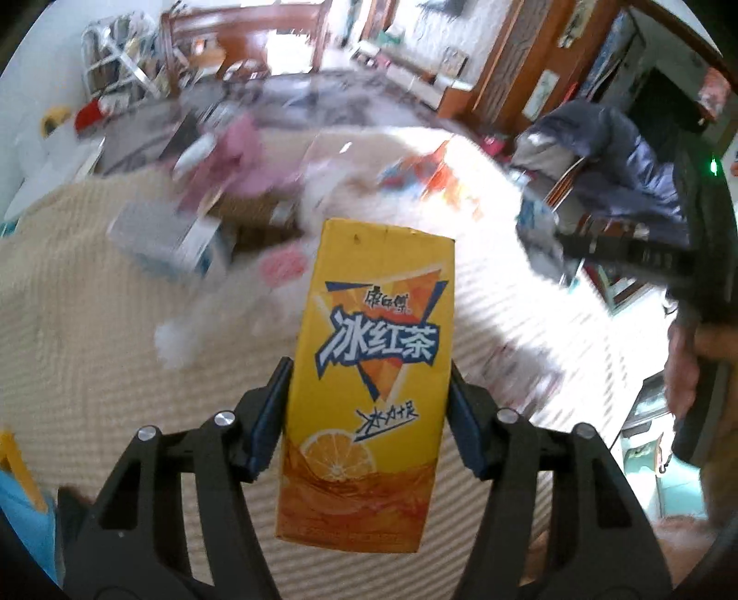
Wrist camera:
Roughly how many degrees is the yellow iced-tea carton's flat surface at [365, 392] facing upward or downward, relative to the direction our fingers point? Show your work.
Normal (right, down, forward): (0.08, -0.27, -0.96)
Fingers: (-0.02, -0.30, 0.95)
Result: 33° up

